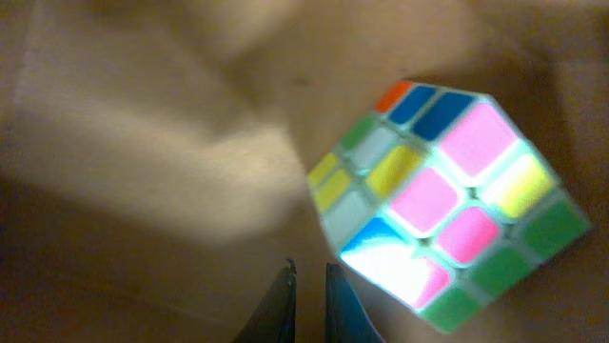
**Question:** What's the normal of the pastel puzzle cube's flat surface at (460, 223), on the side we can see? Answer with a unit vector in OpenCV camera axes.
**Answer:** x=0.10, y=0.35, z=-0.93

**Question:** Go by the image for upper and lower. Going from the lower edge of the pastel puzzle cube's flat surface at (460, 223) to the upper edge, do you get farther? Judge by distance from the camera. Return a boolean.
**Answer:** False

